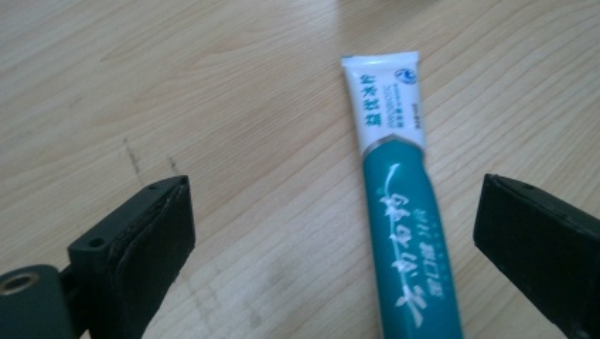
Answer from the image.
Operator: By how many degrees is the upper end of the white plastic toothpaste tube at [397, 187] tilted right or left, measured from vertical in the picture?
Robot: 9 degrees left
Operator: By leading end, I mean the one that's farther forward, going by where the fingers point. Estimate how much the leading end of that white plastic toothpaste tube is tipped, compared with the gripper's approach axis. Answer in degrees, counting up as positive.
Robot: 44
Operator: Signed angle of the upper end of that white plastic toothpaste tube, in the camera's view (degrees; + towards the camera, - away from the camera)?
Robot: -29
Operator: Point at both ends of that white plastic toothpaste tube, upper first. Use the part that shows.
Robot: [375, 48] and [419, 338]
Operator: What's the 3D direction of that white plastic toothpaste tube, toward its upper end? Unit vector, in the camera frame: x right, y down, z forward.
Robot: [0.01, -0.88, 0.47]
